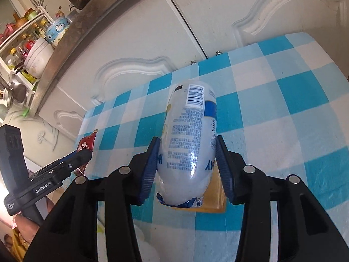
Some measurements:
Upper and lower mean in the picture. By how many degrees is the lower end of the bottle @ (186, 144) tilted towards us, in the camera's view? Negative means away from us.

15

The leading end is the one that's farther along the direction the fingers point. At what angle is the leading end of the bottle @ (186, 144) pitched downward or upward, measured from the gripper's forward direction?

46° up

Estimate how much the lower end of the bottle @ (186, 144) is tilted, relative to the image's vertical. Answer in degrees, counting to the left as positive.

7

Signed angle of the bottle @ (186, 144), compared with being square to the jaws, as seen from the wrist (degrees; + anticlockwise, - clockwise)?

-9

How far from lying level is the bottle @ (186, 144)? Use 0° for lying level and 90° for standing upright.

7°

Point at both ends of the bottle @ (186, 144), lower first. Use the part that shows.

(178, 207) and (194, 80)

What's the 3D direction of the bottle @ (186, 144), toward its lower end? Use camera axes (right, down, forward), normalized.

[-0.15, 0.94, -0.29]

